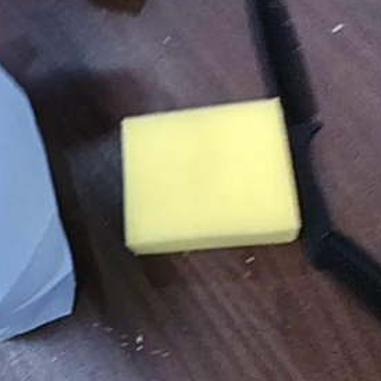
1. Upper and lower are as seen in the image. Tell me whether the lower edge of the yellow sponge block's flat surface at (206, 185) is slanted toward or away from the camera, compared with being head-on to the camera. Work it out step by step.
Normal (right, down, forward): [-0.12, -0.31, -0.94]
Result: toward
